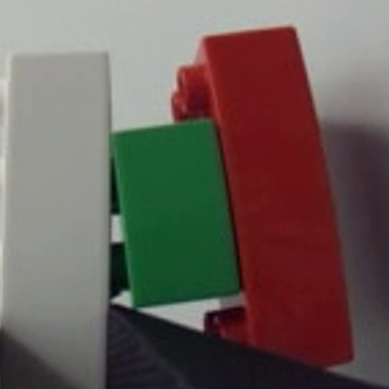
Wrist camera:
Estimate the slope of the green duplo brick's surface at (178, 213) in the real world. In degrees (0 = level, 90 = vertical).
64 degrees
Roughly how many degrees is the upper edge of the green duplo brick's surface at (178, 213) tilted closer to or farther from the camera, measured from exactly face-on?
farther from the camera by 6 degrees
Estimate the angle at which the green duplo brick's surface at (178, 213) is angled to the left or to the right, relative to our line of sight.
to the right by 7 degrees
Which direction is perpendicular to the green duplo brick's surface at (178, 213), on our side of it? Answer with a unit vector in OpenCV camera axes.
[0.14, -0.14, -0.98]
